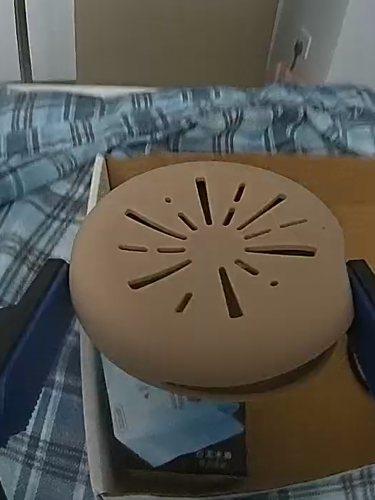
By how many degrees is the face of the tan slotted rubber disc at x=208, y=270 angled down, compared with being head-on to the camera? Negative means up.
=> -38
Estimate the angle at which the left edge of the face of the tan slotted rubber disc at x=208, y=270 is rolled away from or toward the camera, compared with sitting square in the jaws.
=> 0 deg
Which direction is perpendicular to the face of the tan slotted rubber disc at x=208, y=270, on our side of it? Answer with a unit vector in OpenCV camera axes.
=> (-0.02, -0.65, -0.76)
